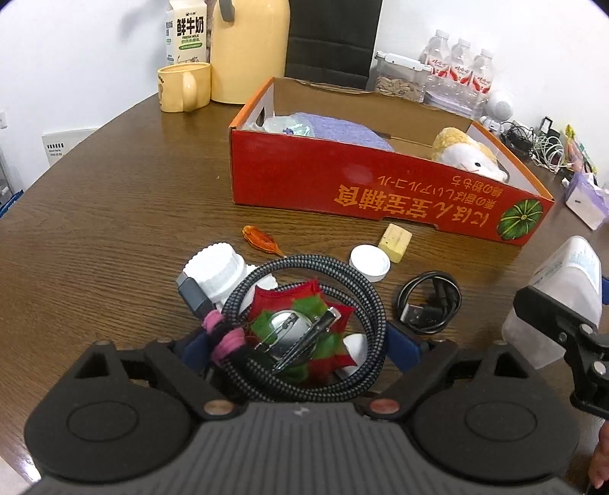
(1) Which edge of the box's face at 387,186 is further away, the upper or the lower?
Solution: lower
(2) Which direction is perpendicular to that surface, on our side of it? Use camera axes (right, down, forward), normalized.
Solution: x=-0.03, y=0.74, z=-0.67
